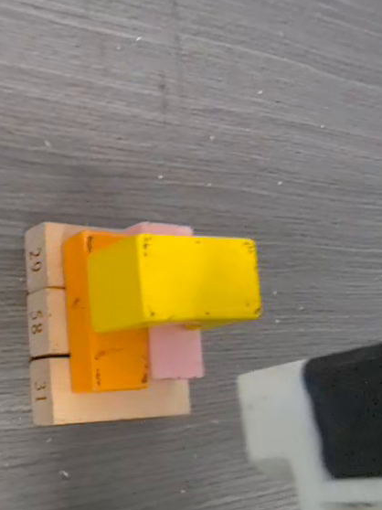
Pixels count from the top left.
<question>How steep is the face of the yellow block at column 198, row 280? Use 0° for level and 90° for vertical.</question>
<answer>1 degree</answer>
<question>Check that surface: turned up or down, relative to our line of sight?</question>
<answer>Up</answer>
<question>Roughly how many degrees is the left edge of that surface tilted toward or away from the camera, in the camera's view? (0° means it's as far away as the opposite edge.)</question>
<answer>49 degrees toward</answer>
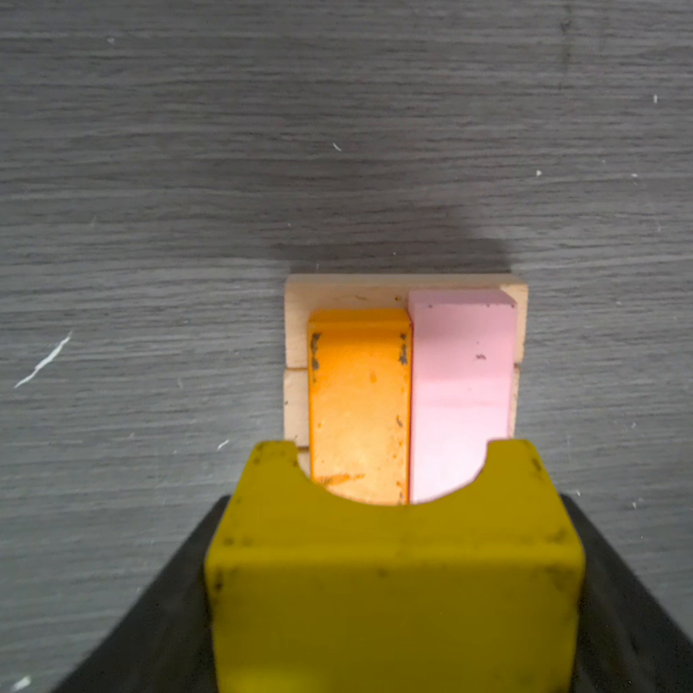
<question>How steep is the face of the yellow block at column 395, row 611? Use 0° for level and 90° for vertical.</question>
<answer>12 degrees</answer>
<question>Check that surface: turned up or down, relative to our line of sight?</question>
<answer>Down</answer>
